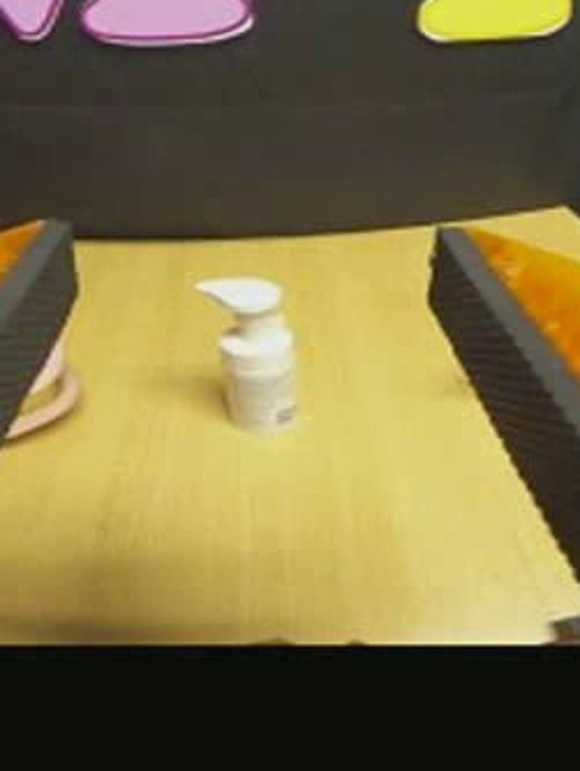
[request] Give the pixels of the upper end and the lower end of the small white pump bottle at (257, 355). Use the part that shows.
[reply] (251, 276) and (264, 433)
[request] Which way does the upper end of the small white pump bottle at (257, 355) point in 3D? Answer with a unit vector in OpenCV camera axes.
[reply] (-0.03, -0.71, -0.70)
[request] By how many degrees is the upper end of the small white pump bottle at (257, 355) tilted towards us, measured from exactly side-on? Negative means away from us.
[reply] 42
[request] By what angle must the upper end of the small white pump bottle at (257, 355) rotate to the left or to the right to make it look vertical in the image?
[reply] turn it right by 5°
